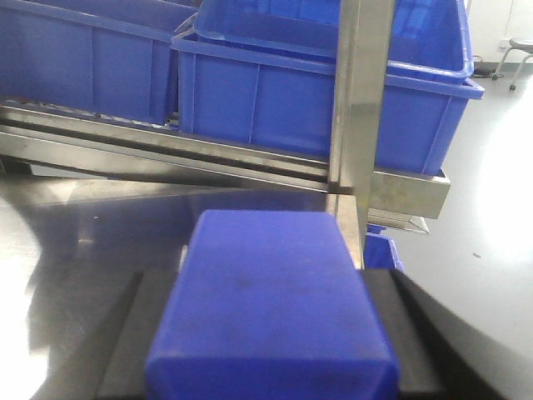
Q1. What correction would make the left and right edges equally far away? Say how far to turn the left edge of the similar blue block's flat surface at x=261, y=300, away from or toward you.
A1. turn it 2° toward me

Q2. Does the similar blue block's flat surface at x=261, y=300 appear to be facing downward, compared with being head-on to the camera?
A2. no

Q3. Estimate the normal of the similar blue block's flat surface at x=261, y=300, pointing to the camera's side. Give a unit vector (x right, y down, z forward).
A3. x=-0.01, y=-0.90, z=-0.43

